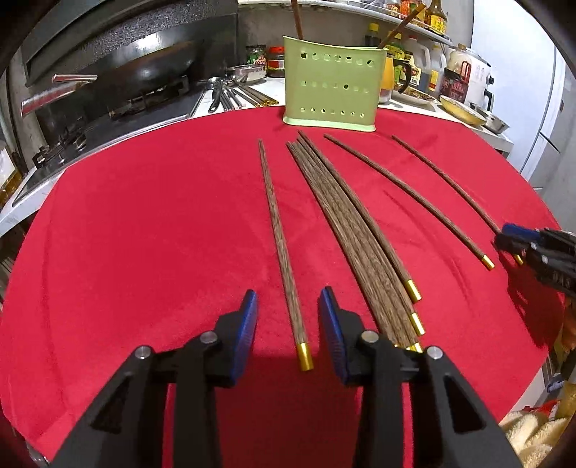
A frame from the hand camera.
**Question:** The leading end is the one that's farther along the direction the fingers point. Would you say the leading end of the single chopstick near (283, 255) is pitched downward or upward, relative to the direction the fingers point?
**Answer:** Up

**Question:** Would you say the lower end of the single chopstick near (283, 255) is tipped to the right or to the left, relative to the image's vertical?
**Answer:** Right

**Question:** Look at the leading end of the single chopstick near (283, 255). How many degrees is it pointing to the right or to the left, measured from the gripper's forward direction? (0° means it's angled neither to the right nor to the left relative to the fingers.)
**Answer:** Left by 13 degrees

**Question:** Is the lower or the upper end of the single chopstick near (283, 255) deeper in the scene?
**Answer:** Upper

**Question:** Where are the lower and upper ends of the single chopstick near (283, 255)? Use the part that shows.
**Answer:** (307, 370) and (259, 139)

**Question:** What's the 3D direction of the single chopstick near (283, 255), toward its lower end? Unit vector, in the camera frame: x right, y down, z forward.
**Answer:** [0.18, 0.76, -0.63]

